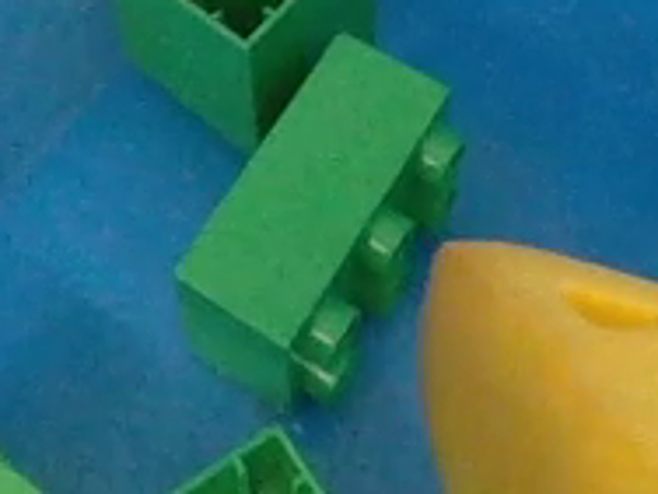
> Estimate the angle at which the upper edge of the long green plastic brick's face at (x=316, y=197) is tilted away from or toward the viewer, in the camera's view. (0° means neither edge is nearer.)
24° away from the viewer
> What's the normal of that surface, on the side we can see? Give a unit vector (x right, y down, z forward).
[0.03, -0.37, -0.93]
